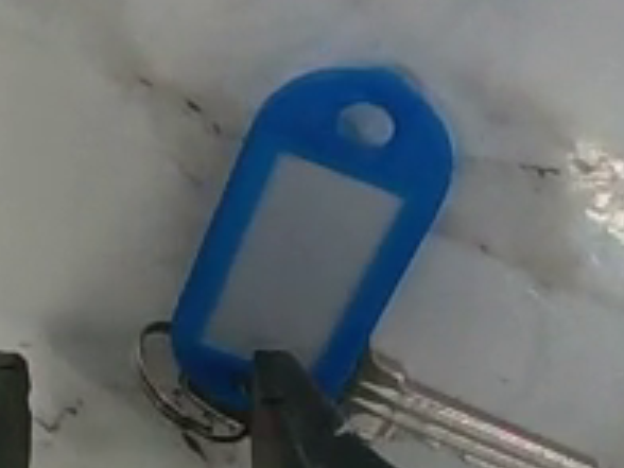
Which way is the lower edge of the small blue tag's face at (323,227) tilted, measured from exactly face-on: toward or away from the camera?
away from the camera
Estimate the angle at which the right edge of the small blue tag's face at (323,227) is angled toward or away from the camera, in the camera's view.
toward the camera by 7 degrees
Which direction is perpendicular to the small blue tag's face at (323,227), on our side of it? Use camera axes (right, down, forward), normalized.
x=-0.11, y=0.48, z=-0.87
